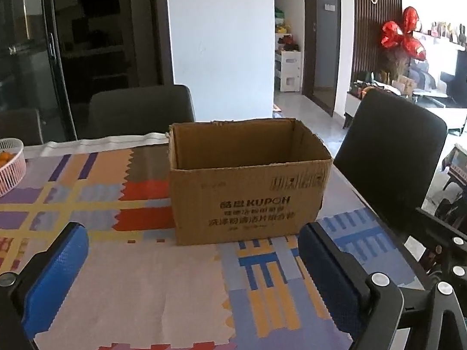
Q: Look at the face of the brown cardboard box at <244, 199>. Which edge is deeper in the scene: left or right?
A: right
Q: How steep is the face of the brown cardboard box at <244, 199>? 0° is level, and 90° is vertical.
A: 87 deg
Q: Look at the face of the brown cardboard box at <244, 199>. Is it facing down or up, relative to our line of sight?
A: down
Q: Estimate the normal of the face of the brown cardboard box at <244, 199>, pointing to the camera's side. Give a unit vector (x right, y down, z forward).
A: [0.15, 0.59, -0.79]
